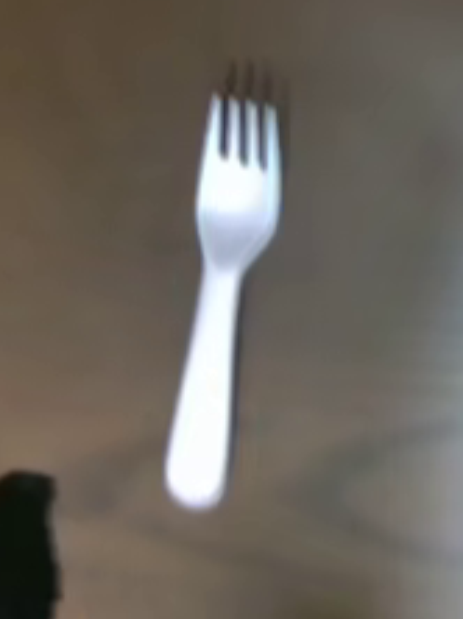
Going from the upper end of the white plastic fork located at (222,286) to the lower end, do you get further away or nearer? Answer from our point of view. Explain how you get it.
Ends: lower (186,508); upper (256,75)
Axis, upper to lower (right, down, forward): (-0.13, 0.83, 0.55)
Result: Further away.
